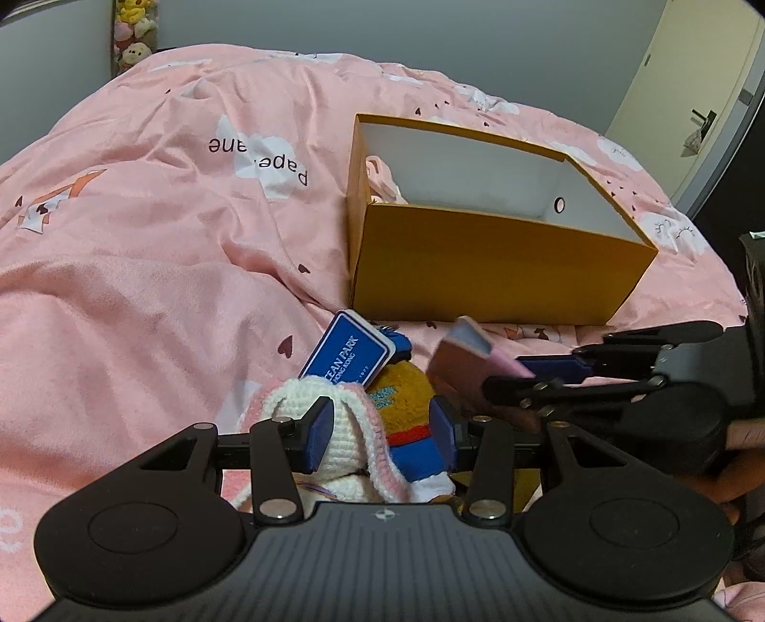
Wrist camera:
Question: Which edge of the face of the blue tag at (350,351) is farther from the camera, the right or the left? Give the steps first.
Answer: Normal (right, down, forward): x=-0.31, y=-0.16, z=-0.94
Result: Left.

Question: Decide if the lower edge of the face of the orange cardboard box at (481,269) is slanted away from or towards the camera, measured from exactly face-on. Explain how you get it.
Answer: Normal (right, down, forward): x=0.11, y=0.71, z=-0.70
Result: Away.

